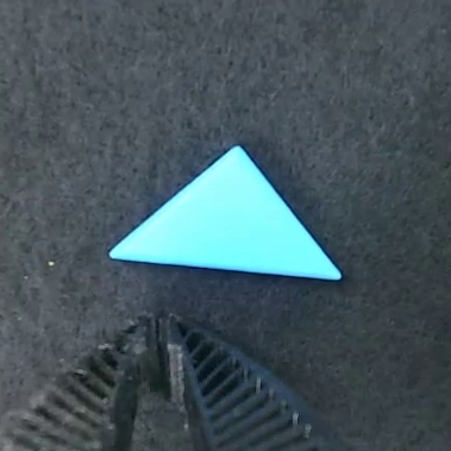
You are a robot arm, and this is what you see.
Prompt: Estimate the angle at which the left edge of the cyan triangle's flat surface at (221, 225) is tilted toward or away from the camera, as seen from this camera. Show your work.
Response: Normal (right, down, forward): (0.04, 0.15, -0.99)
Result: toward by 2°

